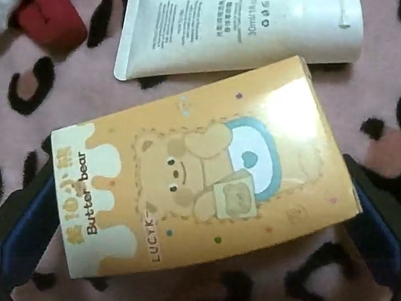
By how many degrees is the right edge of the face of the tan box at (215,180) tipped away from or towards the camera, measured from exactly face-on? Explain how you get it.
Normal (right, down, forward): [-0.17, -0.17, -0.97]
Result: 7° towards

